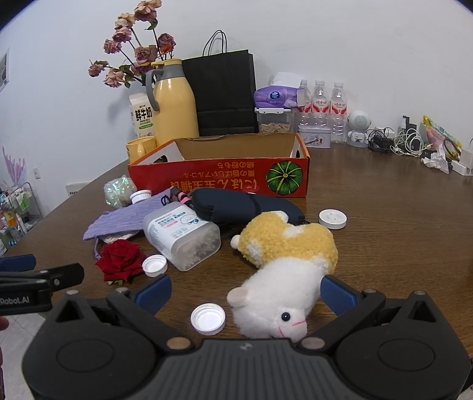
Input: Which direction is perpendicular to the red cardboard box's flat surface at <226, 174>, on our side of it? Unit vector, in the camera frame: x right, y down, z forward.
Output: x=-0.15, y=0.48, z=-0.86
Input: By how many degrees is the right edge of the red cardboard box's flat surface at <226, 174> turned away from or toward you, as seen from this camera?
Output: toward me by 12°
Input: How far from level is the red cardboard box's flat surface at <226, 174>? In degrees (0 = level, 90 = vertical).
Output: 88°
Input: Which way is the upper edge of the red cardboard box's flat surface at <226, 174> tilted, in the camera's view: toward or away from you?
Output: toward me
